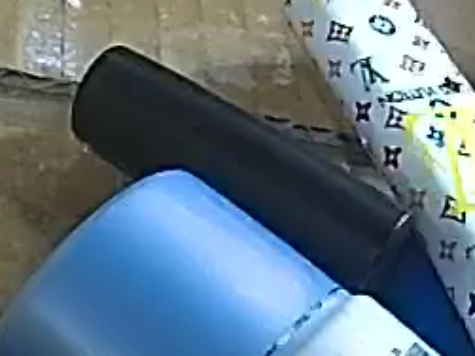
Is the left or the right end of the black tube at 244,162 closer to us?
Right
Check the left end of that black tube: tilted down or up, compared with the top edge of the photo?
Up
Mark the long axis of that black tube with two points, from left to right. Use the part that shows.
82,77 and 402,255
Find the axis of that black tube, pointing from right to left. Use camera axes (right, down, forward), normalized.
(-0.84, -0.45, 0.30)
